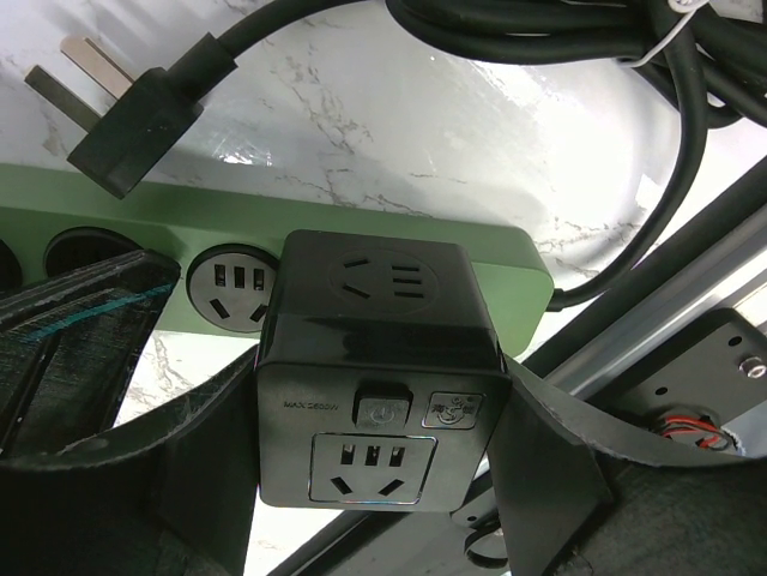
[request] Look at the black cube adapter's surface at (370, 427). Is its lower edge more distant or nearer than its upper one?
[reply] more distant
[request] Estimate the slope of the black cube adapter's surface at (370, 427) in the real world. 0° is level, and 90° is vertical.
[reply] 3 degrees
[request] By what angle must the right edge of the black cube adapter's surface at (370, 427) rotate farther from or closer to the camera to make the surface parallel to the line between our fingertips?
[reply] turn it 2 degrees closer to the camera
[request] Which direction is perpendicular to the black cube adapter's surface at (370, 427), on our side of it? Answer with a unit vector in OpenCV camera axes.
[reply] (0.05, 0.53, -0.85)
